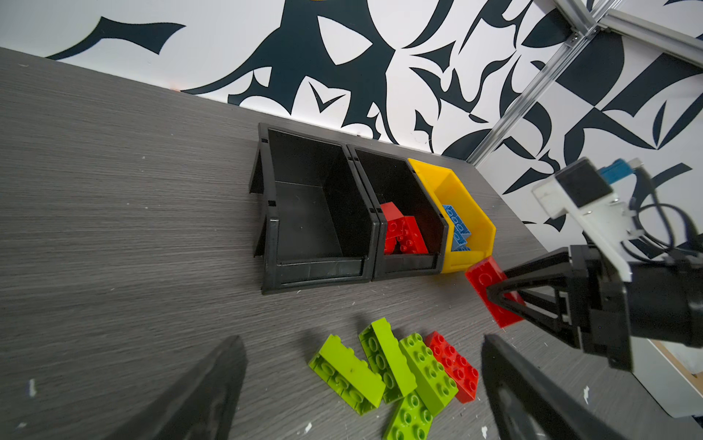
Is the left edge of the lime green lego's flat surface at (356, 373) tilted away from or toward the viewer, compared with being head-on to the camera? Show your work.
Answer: Normal (right, down, forward): (0.40, -0.64, -0.66)
Result: Toward.
